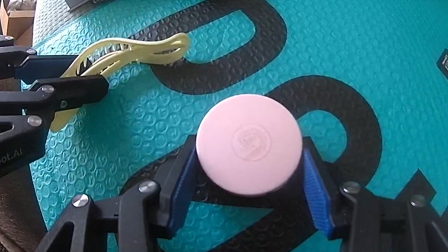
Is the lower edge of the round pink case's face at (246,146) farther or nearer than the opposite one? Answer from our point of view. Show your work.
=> Normal (right, down, forward): [-0.11, -0.30, -0.95]
Result: Nearer.
